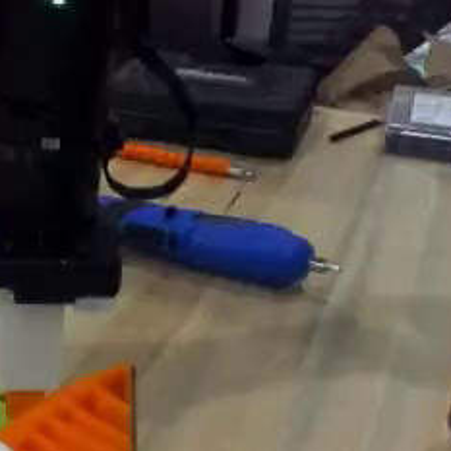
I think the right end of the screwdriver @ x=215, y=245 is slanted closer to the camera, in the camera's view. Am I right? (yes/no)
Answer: Yes.
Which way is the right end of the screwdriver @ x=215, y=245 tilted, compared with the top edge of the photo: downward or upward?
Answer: Downward.
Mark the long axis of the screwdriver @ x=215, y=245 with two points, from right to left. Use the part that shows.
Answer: x=336, y=273 and x=97, y=217
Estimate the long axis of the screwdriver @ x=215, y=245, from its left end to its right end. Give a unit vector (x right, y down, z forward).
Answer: x=0.93, y=0.22, z=-0.29
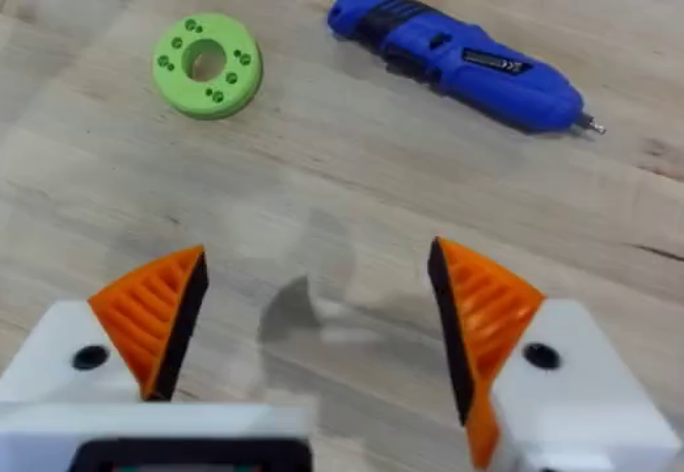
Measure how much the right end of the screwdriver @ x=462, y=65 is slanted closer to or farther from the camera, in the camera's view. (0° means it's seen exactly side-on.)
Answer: Closer to the camera by 3 degrees.
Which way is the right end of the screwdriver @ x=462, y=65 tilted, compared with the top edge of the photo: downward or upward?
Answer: Downward.
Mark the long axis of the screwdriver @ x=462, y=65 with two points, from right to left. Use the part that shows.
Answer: x=607, y=128 and x=330, y=9
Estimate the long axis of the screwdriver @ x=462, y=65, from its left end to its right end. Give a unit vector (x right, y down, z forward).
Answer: x=0.88, y=0.47, z=-0.11
